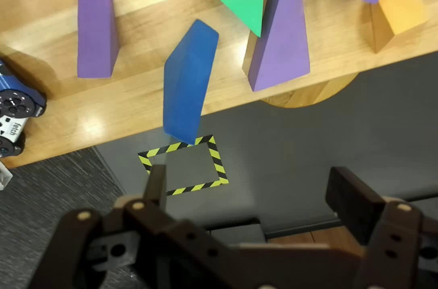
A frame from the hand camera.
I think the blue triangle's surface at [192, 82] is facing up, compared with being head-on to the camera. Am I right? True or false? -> True.
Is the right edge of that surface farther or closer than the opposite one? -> Farther.
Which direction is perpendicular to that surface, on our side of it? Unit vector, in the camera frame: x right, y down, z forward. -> (0.46, -0.40, -0.79)
